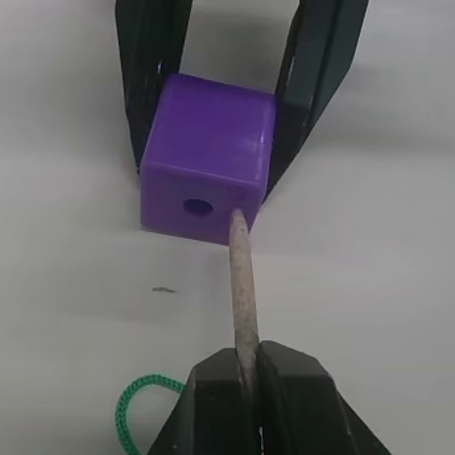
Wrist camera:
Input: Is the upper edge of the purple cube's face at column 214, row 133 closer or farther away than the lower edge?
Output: Farther away.
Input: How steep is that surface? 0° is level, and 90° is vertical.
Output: 2°.
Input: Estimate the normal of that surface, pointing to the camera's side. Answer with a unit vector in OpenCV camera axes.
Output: (0.11, -0.50, -0.86)
